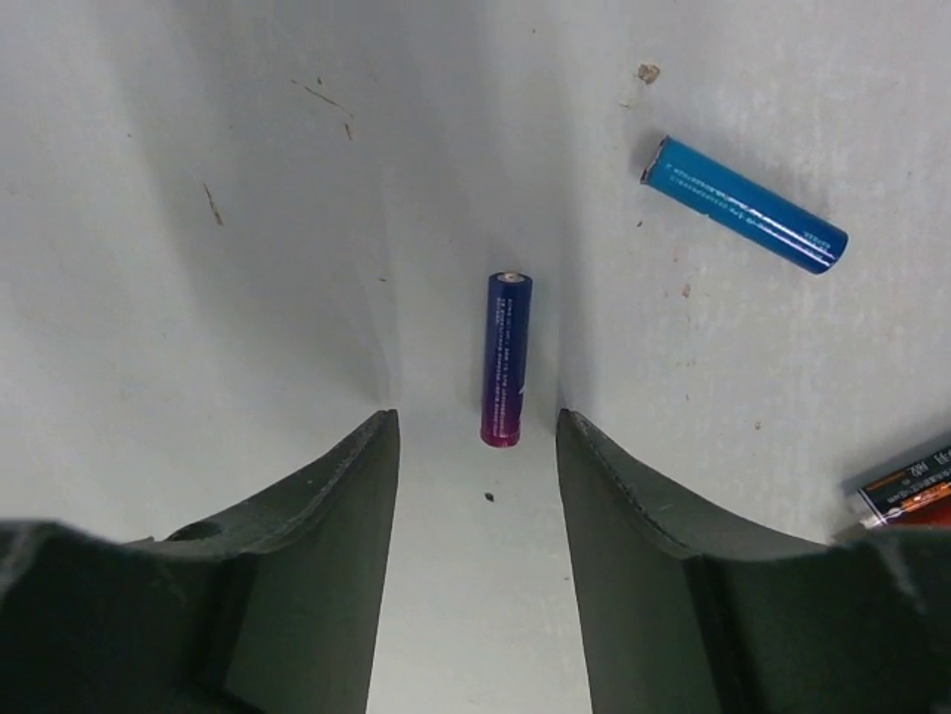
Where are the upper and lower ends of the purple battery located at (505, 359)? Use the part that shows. (512, 272) and (498, 447)
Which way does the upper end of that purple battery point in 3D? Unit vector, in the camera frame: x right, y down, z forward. [0.06, -0.93, -0.35]
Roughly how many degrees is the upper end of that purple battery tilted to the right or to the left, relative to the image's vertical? To the right by 5°.
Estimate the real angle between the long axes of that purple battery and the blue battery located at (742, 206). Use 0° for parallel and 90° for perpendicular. 67°.
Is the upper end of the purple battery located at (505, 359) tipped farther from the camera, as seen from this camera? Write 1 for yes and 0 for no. 0
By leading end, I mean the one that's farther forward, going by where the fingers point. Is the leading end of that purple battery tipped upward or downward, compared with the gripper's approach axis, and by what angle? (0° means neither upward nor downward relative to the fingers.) Upward by 60°.
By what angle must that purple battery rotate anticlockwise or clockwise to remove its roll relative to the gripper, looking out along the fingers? Turn it anticlockwise by 5°.
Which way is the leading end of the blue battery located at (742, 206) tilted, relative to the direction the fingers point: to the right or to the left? To the left.
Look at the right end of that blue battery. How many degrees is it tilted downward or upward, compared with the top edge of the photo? Downward by 29°.
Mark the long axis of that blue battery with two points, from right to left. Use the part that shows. (838, 260) and (653, 156)
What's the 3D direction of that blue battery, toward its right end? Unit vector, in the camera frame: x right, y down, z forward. [0.88, 0.47, 0.02]
